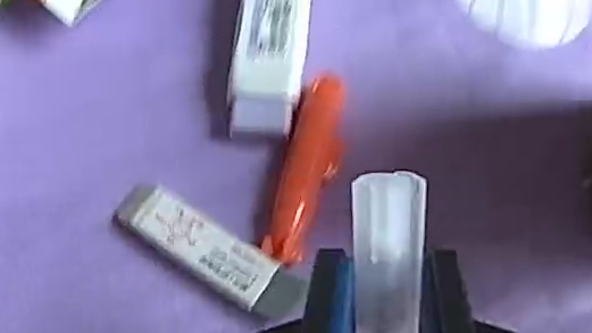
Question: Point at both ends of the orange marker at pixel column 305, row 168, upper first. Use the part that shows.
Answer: column 334, row 75 and column 277, row 261

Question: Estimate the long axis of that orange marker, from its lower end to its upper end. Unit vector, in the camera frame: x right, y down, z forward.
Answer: [0.28, -0.88, 0.38]

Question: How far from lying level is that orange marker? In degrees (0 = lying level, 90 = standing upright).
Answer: 3°.

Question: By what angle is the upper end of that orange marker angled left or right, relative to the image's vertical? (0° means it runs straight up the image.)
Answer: 17° right.

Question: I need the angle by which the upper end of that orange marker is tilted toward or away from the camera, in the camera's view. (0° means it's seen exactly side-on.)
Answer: 23° away.

